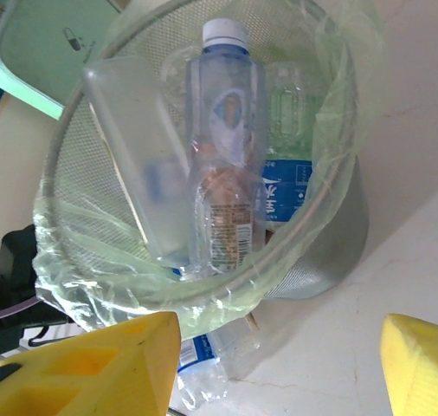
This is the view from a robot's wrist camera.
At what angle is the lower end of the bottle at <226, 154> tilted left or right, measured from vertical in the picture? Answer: 0 degrees.
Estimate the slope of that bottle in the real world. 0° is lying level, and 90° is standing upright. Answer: 17 degrees.
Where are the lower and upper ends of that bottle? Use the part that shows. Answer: <227, 276> and <226, 19>
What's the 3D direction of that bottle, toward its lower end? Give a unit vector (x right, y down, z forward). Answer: (0.00, 1.00, -0.02)
